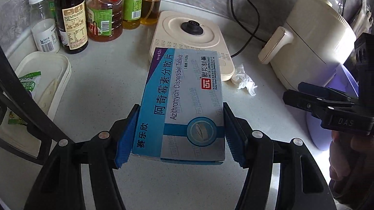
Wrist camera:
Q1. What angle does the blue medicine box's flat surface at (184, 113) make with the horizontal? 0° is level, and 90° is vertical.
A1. 15 degrees.

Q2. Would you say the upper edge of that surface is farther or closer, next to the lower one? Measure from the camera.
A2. Farther.

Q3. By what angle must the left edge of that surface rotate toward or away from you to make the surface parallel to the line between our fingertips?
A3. Turn it 1 degree away from me.

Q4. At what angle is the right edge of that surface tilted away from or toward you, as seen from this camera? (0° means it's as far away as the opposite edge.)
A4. 3 degrees away.

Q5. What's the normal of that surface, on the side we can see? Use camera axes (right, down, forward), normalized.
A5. [0.07, -0.38, -0.92]

